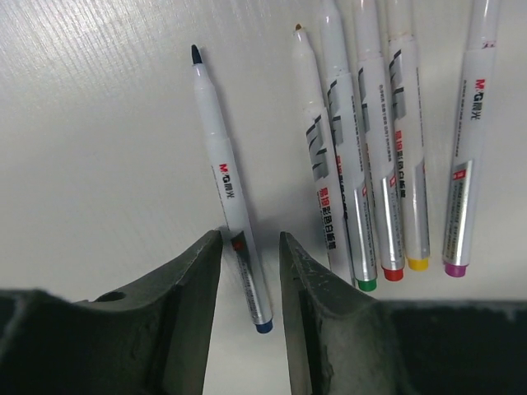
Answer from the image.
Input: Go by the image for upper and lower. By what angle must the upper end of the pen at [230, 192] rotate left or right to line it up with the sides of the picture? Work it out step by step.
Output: Ends: upper [193, 45]; lower [265, 333]
Result: Turn it right by 14 degrees.
